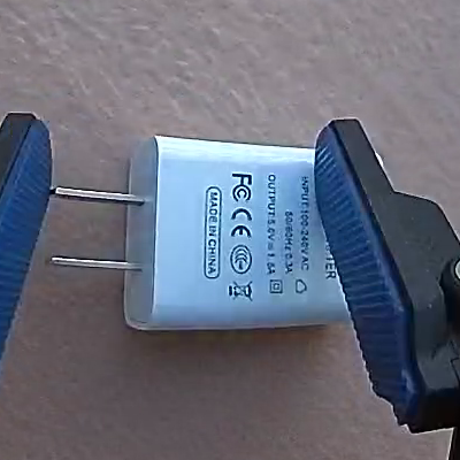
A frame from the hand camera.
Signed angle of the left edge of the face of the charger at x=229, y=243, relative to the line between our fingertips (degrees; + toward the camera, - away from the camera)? 18
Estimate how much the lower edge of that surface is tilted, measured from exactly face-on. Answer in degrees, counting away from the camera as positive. 6
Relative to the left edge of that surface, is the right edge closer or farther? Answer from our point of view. farther
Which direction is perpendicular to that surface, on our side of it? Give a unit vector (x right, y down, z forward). [0.38, 0.07, -0.92]
